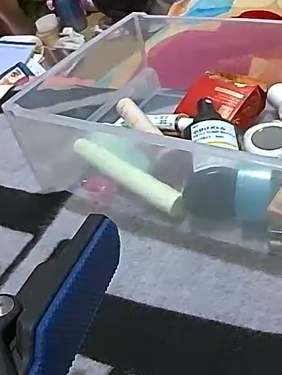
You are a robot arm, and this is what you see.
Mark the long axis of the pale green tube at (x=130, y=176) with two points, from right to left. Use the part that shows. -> (x=185, y=211) and (x=76, y=141)
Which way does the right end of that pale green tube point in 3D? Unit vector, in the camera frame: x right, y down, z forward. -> (0.84, 0.52, -0.12)
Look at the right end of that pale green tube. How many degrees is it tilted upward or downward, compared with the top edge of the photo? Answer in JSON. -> {"direction": "down", "degrees": 33}
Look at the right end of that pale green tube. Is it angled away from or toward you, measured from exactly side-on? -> toward
